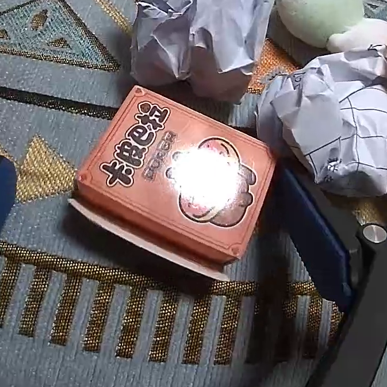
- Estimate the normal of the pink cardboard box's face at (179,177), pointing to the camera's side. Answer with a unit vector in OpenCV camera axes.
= (0.22, -0.29, -0.93)
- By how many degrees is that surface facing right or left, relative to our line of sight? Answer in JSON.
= {"direction": "right", "degrees": 11}
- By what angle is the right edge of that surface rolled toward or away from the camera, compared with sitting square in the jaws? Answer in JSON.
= {"direction": "away", "degrees": 4}
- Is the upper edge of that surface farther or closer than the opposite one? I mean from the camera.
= farther
